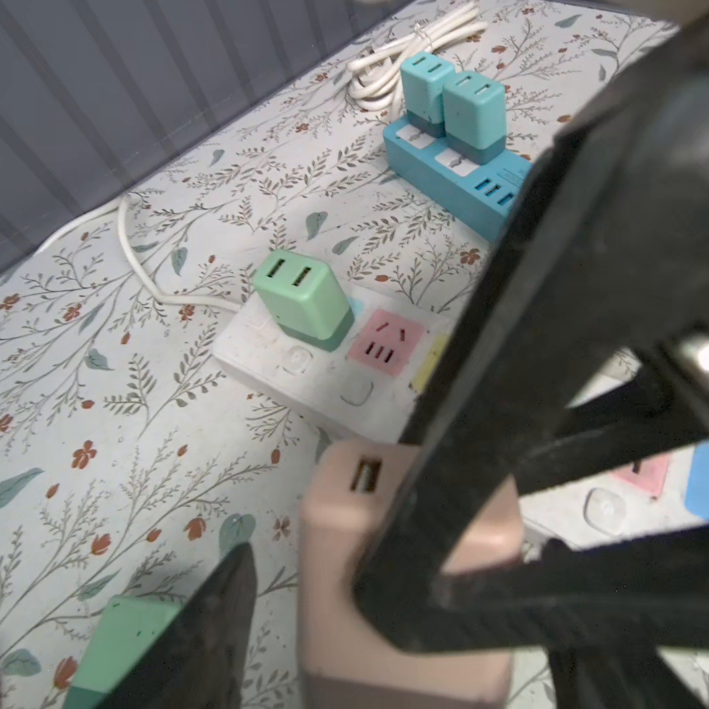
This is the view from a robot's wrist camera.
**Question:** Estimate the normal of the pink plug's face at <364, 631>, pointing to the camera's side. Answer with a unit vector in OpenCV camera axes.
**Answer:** (-0.26, 0.24, -0.94)

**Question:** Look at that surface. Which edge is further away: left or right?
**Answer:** the left edge

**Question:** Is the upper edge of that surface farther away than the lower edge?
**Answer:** no

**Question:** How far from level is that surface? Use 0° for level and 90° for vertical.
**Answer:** 46°

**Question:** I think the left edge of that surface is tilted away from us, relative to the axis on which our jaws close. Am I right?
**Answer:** yes

